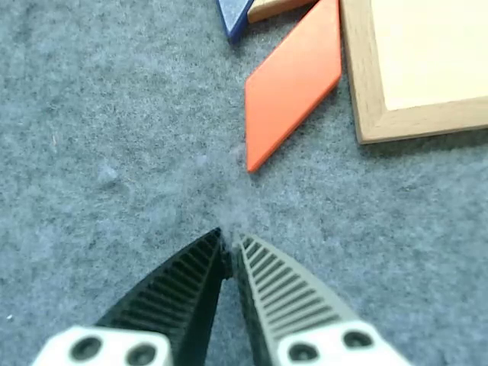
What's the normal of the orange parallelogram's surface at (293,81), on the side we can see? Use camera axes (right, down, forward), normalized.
[-0.14, -0.07, -0.99]
